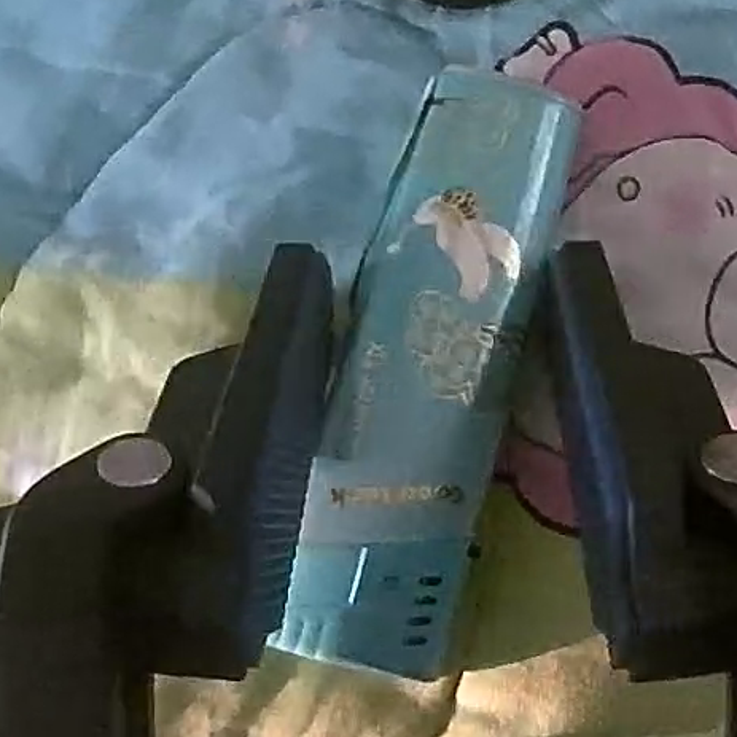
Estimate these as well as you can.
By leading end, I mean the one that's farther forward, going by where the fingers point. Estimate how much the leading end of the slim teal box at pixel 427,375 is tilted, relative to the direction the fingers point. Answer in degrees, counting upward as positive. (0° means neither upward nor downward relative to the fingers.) 41
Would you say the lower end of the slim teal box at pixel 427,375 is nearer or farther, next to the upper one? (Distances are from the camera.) Nearer
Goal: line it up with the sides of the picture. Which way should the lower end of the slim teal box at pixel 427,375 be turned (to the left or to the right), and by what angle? Turn it right by 16°
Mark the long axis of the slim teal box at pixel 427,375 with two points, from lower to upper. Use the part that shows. 339,665 and 511,79
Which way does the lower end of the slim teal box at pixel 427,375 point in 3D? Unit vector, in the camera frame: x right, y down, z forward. x=-0.29, y=0.93, z=-0.21
